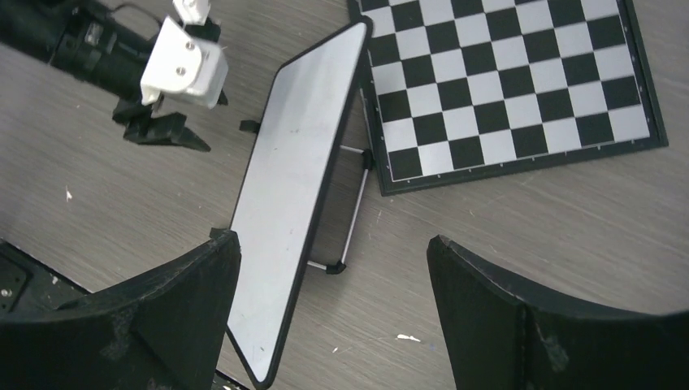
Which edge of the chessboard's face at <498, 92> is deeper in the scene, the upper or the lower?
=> Upper.
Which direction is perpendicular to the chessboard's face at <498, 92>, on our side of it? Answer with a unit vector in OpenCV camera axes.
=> [-0.10, -0.09, -0.99]
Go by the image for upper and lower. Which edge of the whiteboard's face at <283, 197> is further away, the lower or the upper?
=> Upper.
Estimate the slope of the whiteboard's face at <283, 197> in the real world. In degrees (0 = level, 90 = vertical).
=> 49°.
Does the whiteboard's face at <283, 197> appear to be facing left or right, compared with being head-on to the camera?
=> Left.
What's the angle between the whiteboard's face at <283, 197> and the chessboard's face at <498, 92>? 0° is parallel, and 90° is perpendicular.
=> 50°.
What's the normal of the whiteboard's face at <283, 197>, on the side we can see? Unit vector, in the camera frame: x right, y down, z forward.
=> [-0.80, -0.25, -0.55]
